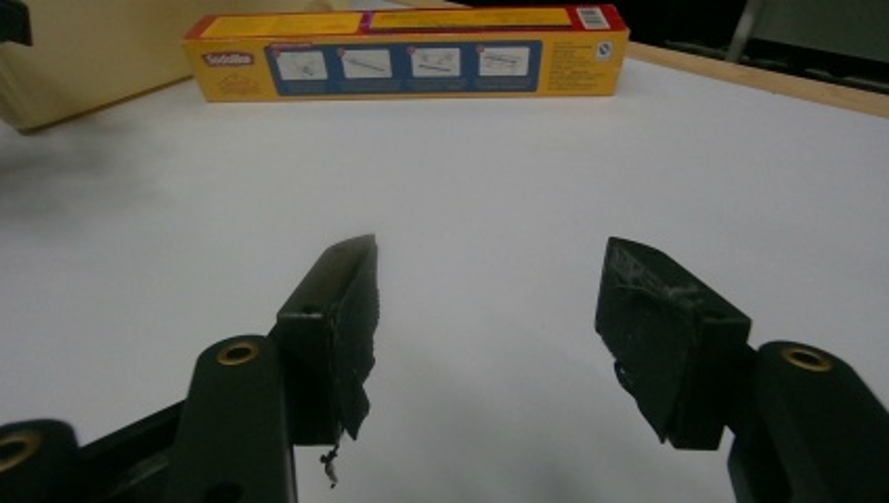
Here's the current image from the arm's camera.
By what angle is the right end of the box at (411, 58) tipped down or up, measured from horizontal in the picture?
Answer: 1 degree up
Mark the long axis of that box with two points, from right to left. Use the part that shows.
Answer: (624, 57) and (187, 61)
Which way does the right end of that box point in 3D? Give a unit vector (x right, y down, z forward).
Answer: x=1.00, y=0.01, z=-0.05
